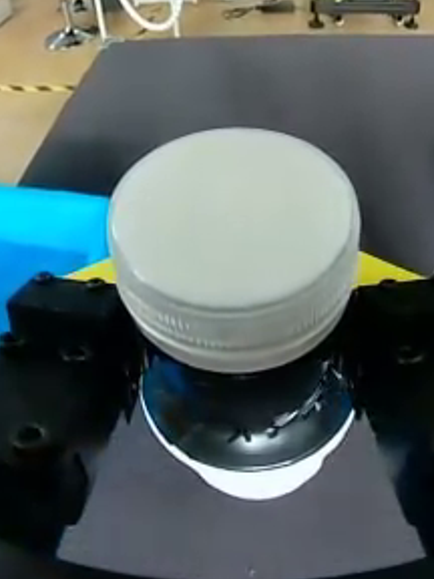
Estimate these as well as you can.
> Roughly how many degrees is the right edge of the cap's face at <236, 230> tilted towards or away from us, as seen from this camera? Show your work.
Normal (right, down, forward): (-0.09, -0.37, -0.93)
Result: 3° towards
